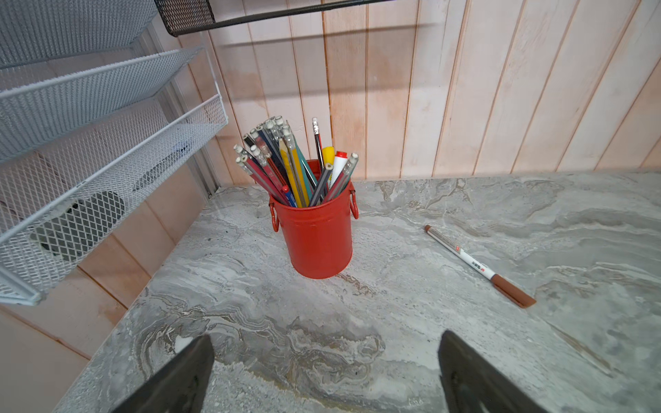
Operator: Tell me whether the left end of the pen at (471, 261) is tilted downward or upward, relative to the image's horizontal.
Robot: Up
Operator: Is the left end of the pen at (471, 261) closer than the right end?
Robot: No
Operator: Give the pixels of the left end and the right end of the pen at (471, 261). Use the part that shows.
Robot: (425, 226) and (531, 307)
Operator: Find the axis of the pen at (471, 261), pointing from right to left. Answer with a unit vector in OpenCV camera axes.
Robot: x=-0.51, y=-0.51, z=0.69
